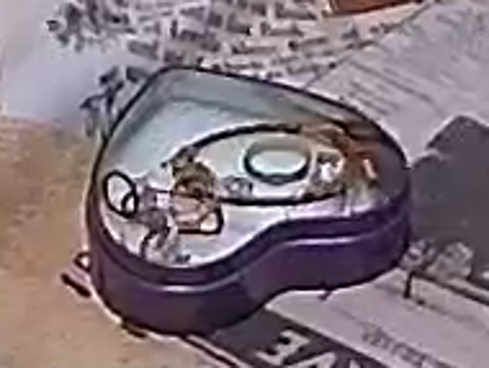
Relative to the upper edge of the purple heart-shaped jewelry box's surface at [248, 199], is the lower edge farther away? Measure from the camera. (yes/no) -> no
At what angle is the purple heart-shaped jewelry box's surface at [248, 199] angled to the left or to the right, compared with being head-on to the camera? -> left by 2 degrees
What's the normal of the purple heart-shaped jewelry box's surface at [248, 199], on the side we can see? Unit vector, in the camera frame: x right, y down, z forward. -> [-0.03, -0.75, -0.66]
